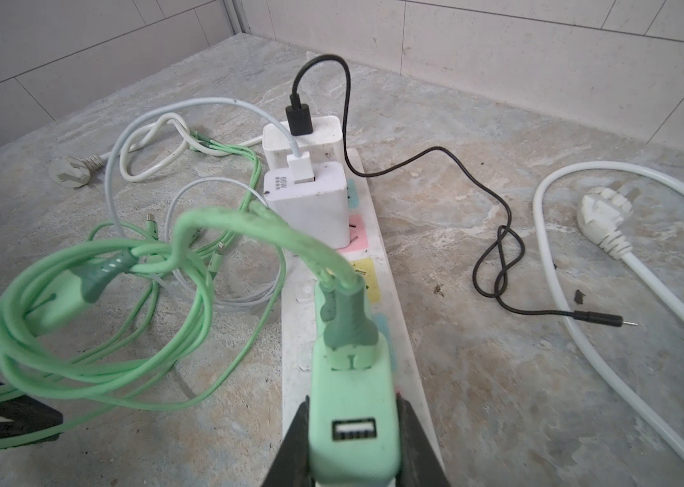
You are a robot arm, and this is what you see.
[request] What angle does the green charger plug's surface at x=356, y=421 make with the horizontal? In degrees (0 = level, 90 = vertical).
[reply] 3°
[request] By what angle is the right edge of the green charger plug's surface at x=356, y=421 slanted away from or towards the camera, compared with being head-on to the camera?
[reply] towards the camera by 1°
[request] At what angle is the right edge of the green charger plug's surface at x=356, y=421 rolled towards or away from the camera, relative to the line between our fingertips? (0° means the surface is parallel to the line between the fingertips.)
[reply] towards the camera by 2°
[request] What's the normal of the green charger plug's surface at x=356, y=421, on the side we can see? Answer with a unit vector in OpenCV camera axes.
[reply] (-0.07, -0.60, -0.80)
